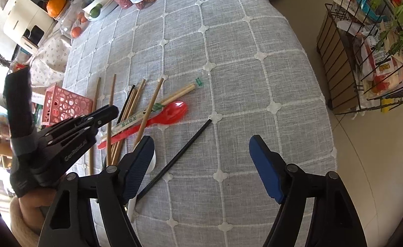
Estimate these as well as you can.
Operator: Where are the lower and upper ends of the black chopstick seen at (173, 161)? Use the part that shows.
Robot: (135, 200) and (210, 119)
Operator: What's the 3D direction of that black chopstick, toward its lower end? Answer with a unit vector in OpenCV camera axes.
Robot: [-0.65, 0.75, 0.11]
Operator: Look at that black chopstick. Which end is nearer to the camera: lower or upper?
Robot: upper
